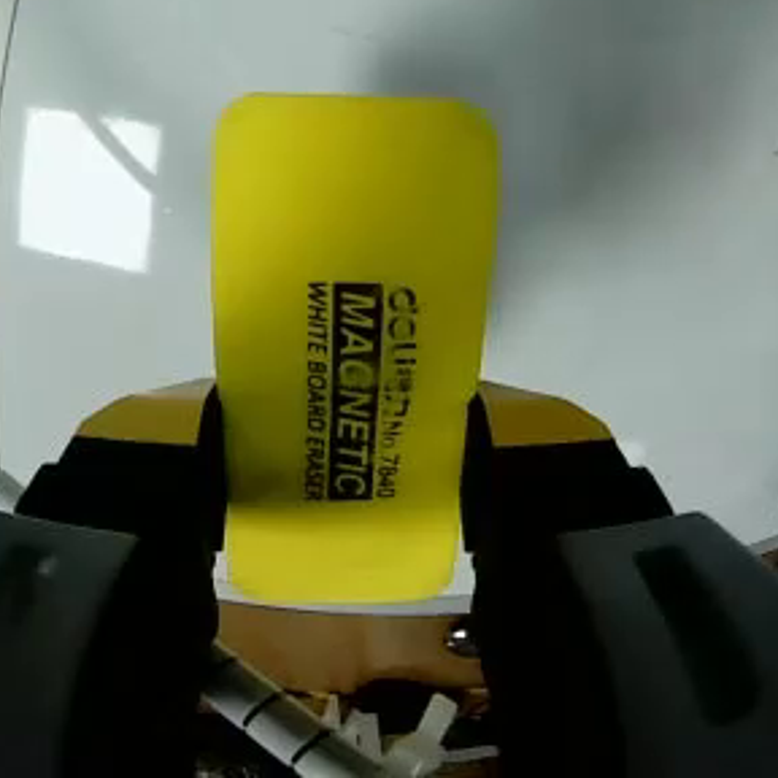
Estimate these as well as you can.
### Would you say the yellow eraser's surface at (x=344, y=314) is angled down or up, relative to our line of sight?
Down

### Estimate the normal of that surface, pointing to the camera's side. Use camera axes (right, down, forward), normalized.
(0.12, 0.41, -0.90)

